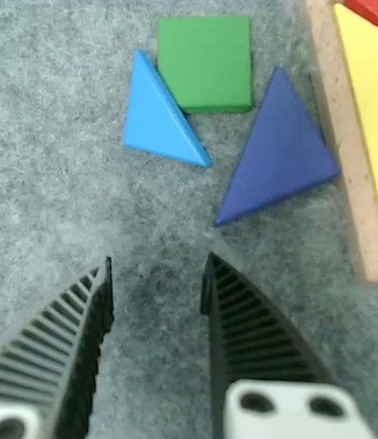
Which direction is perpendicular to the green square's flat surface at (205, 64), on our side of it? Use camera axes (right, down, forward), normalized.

x=0.03, y=-0.13, z=-0.99

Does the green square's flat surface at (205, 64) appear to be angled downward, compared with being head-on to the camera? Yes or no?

No

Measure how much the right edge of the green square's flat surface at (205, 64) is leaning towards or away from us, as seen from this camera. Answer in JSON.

{"direction": "away", "degrees": 4}

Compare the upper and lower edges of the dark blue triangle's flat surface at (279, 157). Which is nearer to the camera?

Lower

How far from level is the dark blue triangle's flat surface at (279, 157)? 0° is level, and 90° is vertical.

1°

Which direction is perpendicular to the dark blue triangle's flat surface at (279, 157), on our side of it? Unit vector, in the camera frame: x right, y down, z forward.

x=-0.01, y=-0.23, z=-0.97

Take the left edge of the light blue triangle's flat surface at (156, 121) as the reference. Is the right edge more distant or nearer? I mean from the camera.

Nearer

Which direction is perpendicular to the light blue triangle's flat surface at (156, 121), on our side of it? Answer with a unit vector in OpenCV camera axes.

x=-0.25, y=0.19, z=-0.95

